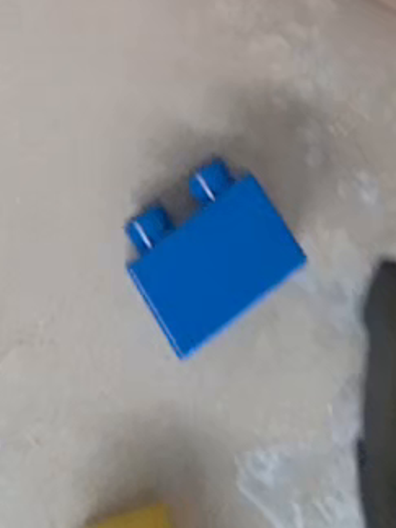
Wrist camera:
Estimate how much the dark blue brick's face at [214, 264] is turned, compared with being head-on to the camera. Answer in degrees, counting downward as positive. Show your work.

Normal (right, down, forward): (0.04, 0.08, -1.00)
Result: 5

